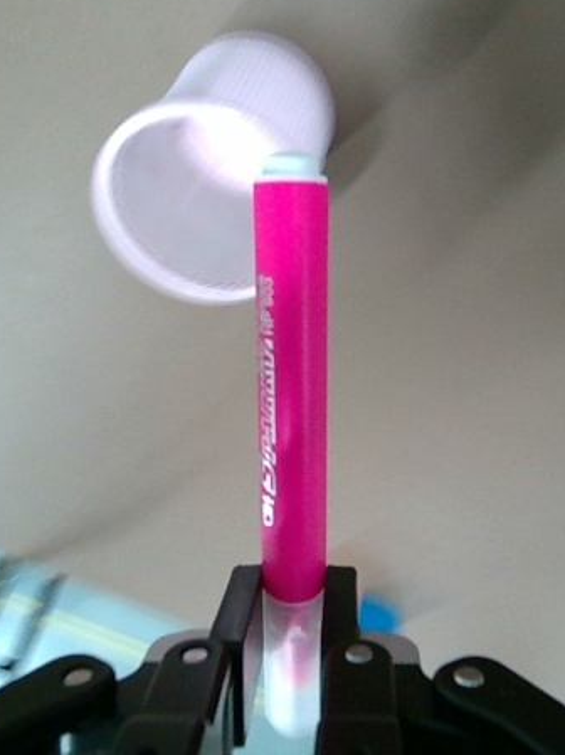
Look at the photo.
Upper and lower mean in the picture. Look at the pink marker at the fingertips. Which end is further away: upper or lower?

lower

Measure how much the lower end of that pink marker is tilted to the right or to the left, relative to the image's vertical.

0°

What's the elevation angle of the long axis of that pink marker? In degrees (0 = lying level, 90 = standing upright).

24°

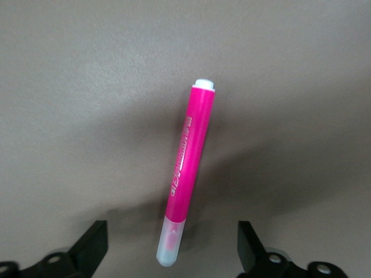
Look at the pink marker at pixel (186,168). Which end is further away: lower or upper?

lower

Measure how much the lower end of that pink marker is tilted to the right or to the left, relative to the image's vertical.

13° left

